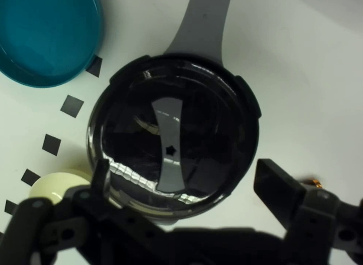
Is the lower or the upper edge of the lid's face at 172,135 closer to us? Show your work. Normal (right, down, forward): [0.06, 0.31, -0.95]
Result: the upper edge
